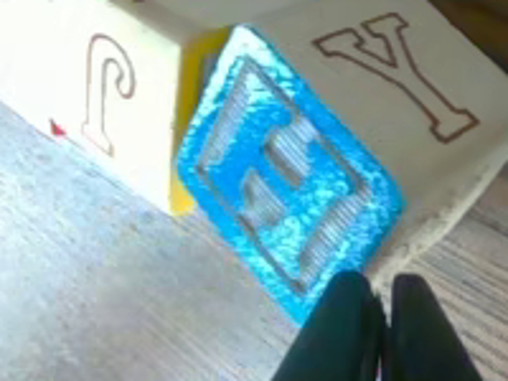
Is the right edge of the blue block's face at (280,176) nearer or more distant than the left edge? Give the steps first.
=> Normal (right, down, forward): [-0.72, 0.30, -0.63]
Result: Nearer.
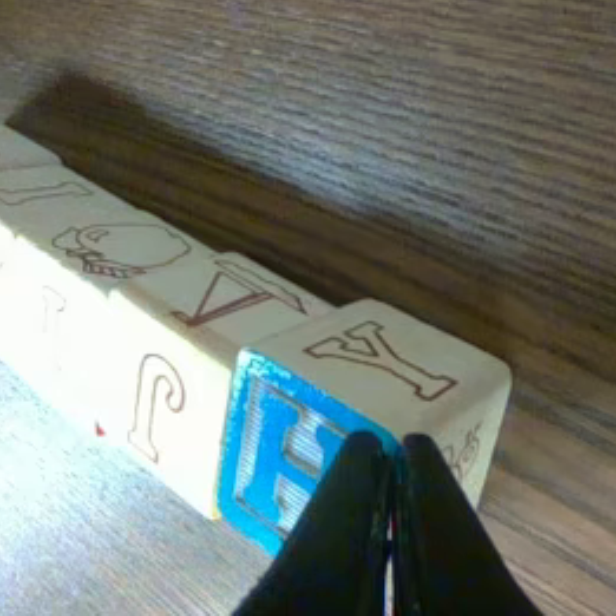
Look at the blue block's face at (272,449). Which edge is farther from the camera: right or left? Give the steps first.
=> Normal (right, down, forward): [-0.64, 0.18, -0.75]
Result: Left.
